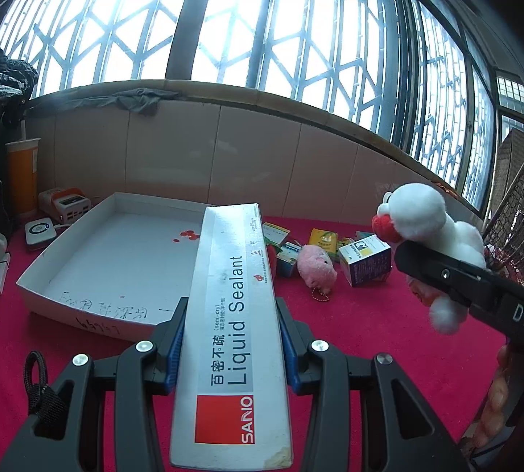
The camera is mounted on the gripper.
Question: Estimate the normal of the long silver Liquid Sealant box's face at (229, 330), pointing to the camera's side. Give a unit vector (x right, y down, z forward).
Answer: x=0.01, y=-0.80, z=-0.60

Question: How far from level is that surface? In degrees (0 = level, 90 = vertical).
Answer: 17°

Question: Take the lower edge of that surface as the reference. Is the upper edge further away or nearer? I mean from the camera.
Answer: Further away

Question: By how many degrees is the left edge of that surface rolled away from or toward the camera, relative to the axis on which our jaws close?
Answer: Away by 5°

